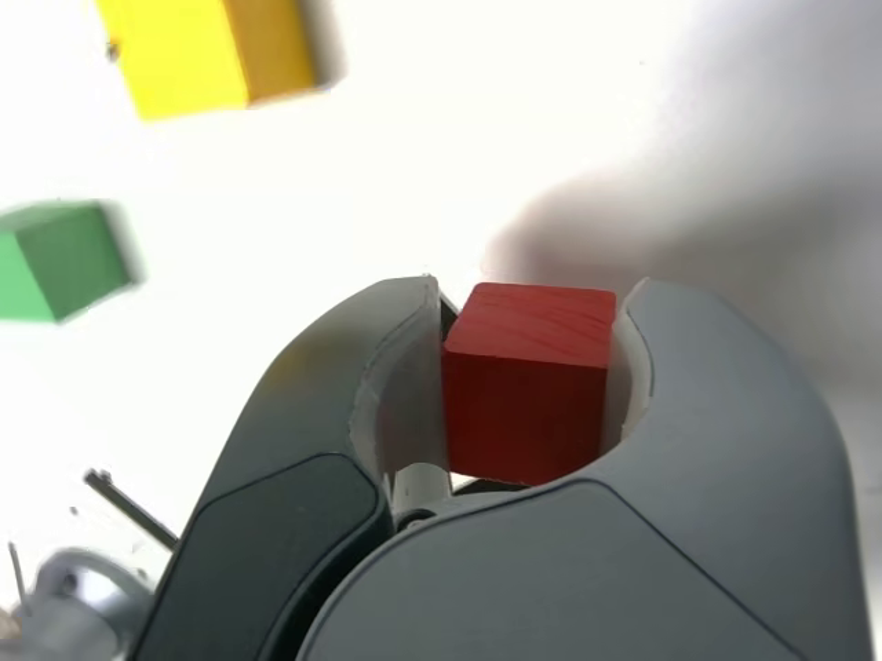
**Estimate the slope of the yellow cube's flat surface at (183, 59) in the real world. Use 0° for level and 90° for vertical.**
1 degree

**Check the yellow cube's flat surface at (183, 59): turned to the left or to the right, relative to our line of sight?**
To the left

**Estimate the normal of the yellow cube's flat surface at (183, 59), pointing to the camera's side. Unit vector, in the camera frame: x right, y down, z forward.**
x=-0.25, y=0.46, z=-0.85

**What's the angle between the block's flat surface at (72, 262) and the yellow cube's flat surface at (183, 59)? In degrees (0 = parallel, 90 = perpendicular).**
90 degrees

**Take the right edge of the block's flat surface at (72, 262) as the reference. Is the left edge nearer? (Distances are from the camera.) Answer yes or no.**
Yes

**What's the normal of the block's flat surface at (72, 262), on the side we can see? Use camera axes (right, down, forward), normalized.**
x=0.96, y=0.02, z=-0.28

